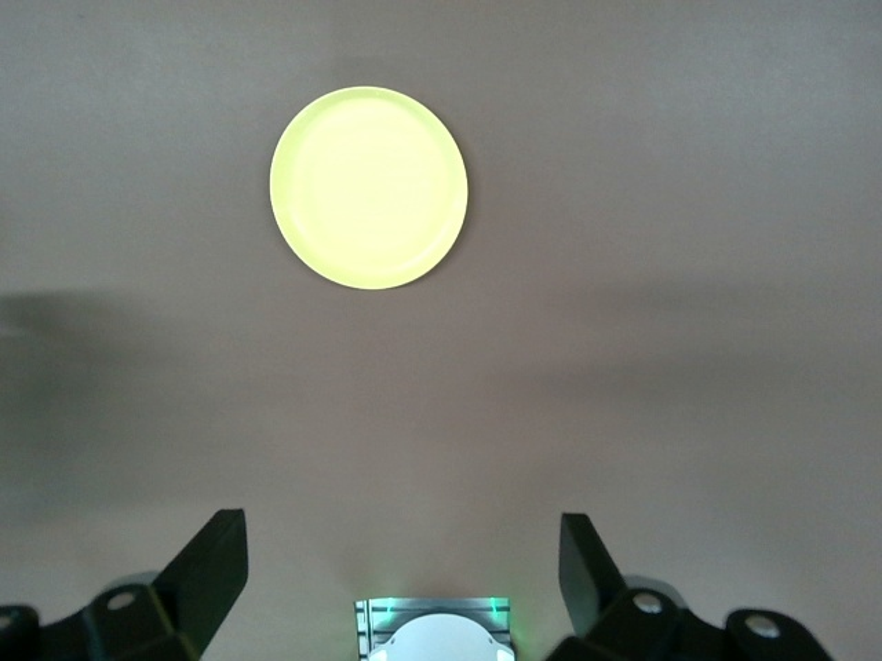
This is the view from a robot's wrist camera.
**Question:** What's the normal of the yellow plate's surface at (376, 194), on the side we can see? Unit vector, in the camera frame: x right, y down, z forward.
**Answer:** x=0.00, y=0.31, z=-0.95

